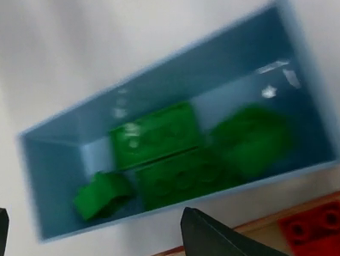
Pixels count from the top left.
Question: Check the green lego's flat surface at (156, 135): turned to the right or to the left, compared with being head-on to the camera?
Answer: to the left

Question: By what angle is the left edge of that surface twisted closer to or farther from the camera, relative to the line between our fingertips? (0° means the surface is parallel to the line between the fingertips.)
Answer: 31 degrees farther from the camera

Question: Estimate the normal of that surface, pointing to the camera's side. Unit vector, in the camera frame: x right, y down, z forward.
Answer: x=-0.33, y=-0.10, z=-0.94

